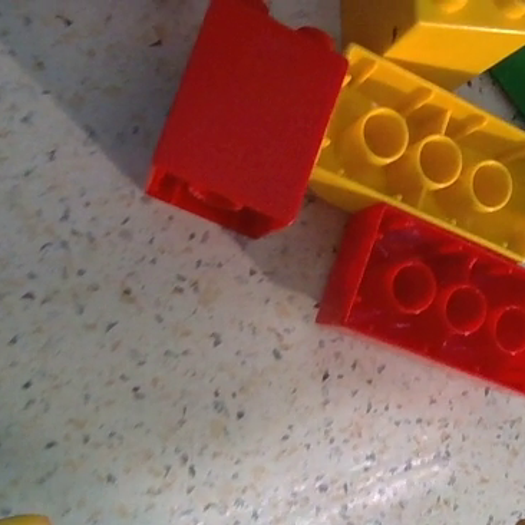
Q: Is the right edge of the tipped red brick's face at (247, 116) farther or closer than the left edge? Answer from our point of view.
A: farther
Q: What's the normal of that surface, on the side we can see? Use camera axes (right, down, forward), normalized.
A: x=0.25, y=-0.07, z=-0.97
